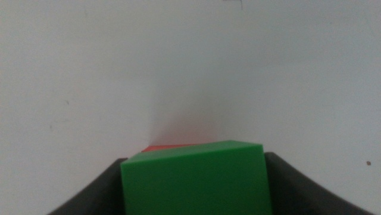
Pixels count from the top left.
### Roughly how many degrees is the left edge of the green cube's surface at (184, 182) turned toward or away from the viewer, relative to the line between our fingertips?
7 degrees toward the viewer

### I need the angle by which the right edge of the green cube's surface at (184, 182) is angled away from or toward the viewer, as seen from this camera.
5 degrees away from the viewer

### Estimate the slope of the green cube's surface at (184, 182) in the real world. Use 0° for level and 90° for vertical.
4 degrees

